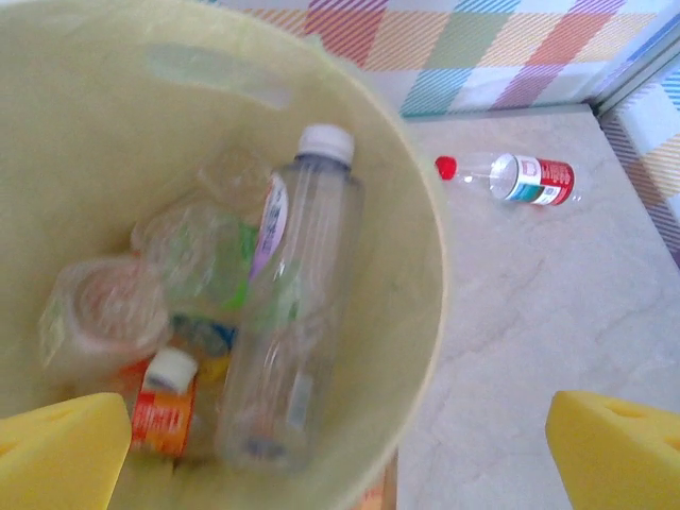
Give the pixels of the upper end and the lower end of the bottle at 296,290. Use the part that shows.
329,124 and 261,469
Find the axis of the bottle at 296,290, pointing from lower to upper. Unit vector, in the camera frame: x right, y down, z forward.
[0.18, -0.98, 0.11]
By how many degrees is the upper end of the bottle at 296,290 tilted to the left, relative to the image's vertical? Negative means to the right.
-11
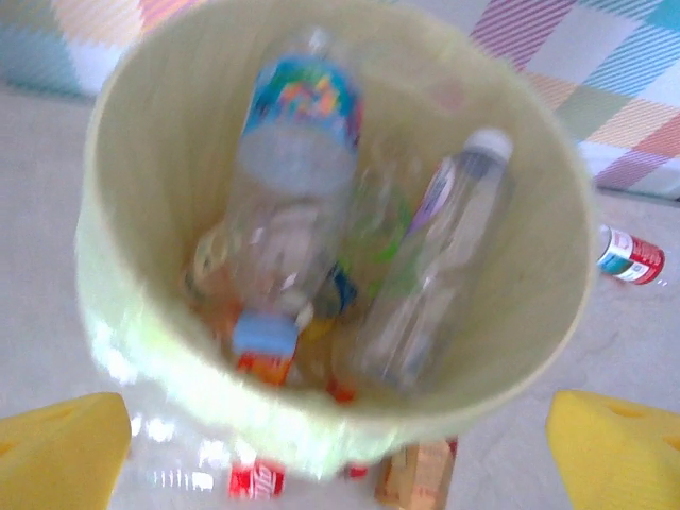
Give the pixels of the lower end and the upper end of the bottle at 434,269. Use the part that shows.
371,402 and 500,131
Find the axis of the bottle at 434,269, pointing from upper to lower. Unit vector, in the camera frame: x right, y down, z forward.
[-0.46, 0.87, -0.17]
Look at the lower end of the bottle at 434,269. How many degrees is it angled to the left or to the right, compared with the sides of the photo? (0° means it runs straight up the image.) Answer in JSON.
{"direction": "left", "degrees": 26}
